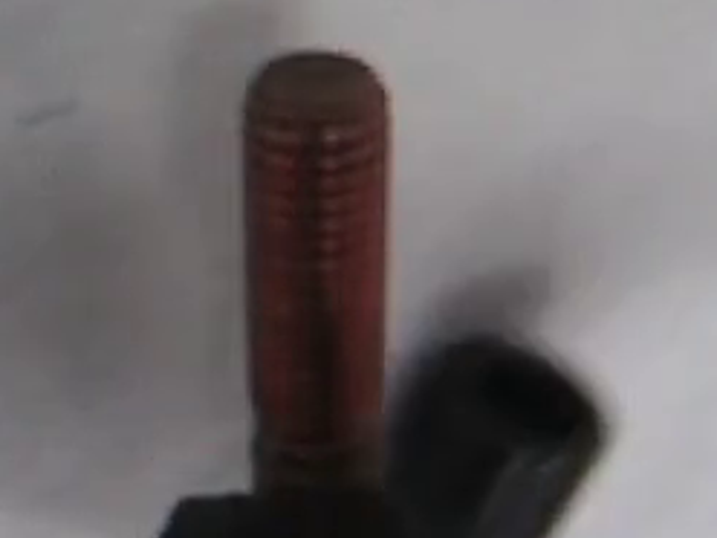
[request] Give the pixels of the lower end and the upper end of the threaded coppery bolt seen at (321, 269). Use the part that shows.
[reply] (324, 488) and (317, 53)
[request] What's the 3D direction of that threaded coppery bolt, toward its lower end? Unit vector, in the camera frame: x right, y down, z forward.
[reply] [0.00, 0.83, 0.56]
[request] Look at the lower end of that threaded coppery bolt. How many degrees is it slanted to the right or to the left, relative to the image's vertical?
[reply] Right by 1°.
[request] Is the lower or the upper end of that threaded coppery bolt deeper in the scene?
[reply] Lower.
